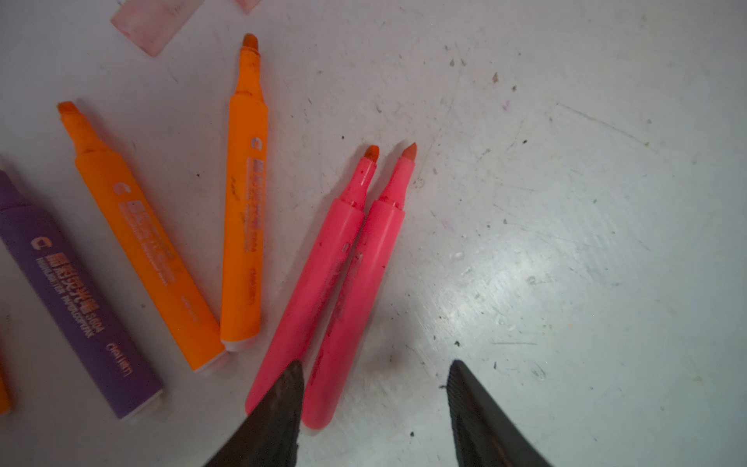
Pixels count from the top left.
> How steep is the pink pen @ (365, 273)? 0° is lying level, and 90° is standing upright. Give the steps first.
Ends: upper (412, 142); lower (310, 428)
Axis, lower to upper (right, down, forward): [0.36, -0.93, 0.03]
Up: [-0.01, 0.06, -1.00]
Result: 5°
